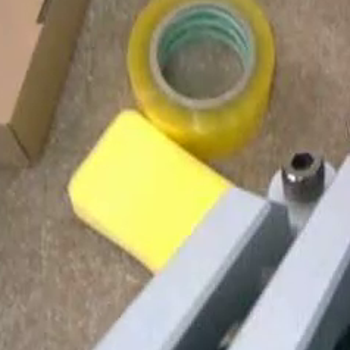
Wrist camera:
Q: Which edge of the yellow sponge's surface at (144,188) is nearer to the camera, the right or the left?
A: right
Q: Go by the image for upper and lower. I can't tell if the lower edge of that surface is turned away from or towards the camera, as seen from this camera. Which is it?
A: towards
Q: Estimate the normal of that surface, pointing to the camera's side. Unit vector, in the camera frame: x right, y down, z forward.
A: (-0.17, -0.35, -0.92)
